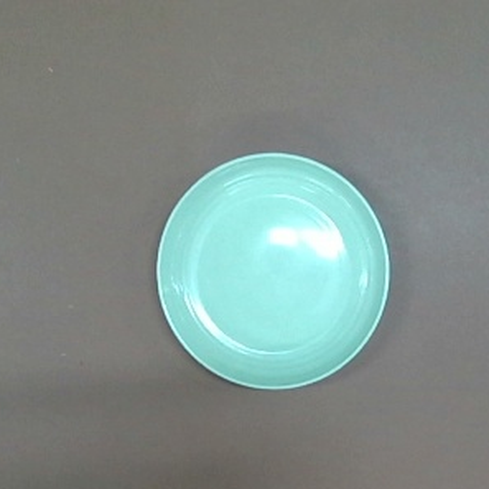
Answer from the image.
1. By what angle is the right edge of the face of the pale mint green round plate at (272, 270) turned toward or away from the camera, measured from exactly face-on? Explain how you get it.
Normal (right, down, forward): x=-0.11, y=-0.06, z=-0.99
Result: Toward by 4 deg.
